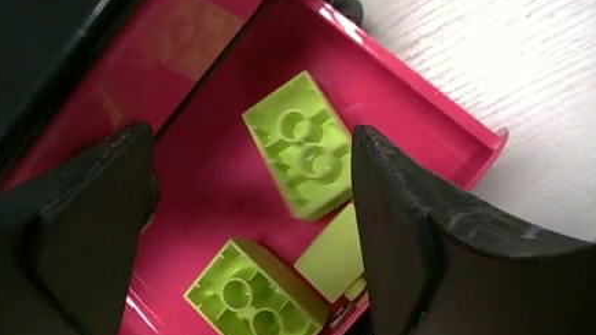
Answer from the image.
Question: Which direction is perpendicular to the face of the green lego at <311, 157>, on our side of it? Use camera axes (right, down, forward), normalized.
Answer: x=-0.30, y=-0.04, z=-0.95

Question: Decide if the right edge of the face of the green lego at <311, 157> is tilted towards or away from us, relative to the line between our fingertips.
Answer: Towards.

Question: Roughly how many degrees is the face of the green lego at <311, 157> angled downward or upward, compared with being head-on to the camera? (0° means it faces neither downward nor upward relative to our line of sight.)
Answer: Up by 3°.

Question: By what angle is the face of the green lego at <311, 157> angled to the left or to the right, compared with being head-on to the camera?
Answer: Left by 16°.

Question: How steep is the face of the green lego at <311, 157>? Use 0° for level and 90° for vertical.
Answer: 4°.

